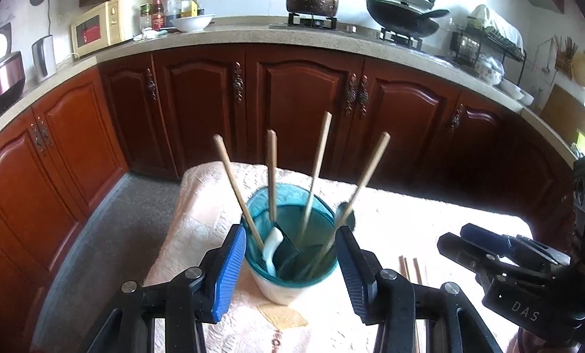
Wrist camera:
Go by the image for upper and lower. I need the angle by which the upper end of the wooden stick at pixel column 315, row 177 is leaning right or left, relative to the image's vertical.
12 degrees right
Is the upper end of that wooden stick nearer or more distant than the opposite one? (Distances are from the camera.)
Nearer
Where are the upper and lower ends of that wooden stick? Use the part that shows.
column 328, row 112 and column 300, row 242
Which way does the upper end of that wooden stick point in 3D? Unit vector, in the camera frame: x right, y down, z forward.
[0.18, -0.95, -0.27]
